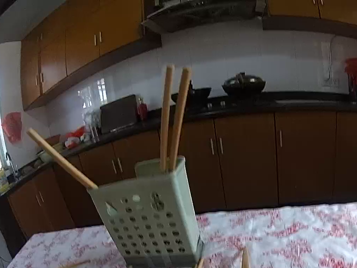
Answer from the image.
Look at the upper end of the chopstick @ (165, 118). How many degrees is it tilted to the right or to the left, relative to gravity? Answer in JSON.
{"direction": "right", "degrees": 13}
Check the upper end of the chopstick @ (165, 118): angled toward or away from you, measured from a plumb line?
Toward.
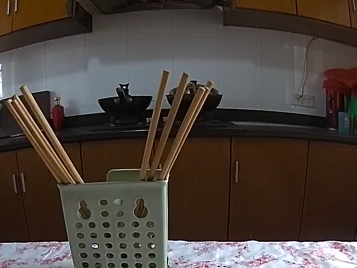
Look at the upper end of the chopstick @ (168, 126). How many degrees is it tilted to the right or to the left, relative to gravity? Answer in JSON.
{"direction": "right", "degrees": 19}
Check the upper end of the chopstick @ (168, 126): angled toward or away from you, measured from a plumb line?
Toward.
